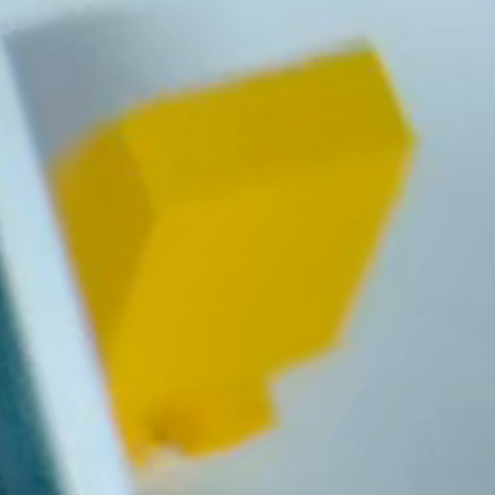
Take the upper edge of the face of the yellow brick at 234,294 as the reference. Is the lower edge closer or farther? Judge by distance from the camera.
farther
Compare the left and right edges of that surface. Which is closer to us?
the left edge
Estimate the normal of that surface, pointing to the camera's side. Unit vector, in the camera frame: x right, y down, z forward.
x=0.79, y=0.37, z=-0.49
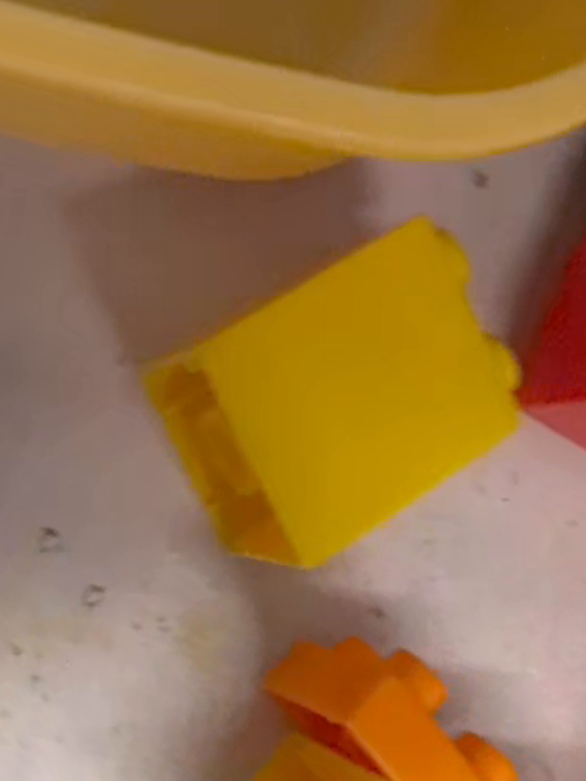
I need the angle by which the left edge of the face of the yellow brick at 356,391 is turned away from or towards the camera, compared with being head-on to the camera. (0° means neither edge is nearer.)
26 degrees towards the camera
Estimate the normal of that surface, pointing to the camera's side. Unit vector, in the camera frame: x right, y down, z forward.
x=0.39, y=-0.08, z=-0.92
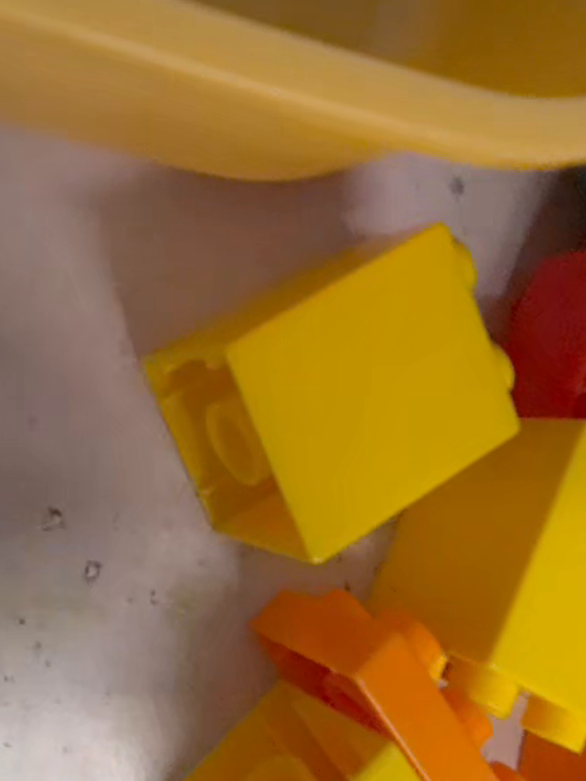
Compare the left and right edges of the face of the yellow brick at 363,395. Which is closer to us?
the left edge
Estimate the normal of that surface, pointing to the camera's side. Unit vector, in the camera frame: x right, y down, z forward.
x=0.50, y=0.00, z=-0.87
